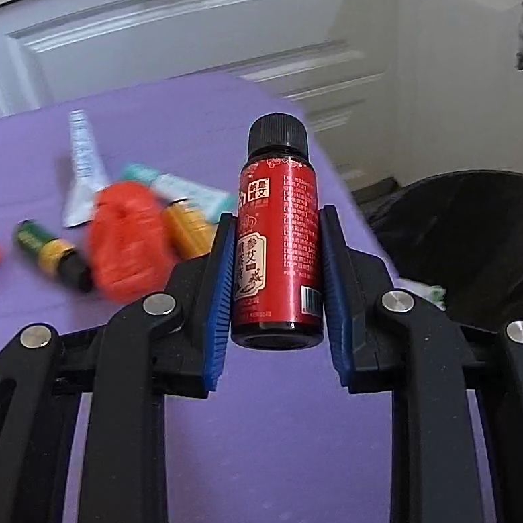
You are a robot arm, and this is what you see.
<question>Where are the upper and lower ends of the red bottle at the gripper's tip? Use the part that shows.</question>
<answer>[277, 114] and [277, 349]</answer>
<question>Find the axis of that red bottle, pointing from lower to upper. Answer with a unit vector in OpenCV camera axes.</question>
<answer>x=0.02, y=-0.90, z=0.43</answer>
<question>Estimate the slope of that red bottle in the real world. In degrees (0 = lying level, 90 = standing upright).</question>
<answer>13 degrees</answer>
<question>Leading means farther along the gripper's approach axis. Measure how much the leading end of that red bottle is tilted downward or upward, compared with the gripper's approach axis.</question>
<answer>30 degrees up</answer>
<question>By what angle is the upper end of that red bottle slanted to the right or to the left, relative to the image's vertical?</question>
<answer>0 degrees</answer>
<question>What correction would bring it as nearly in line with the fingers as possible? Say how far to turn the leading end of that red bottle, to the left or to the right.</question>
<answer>0 degrees</answer>
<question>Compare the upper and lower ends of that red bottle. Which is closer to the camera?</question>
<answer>lower</answer>
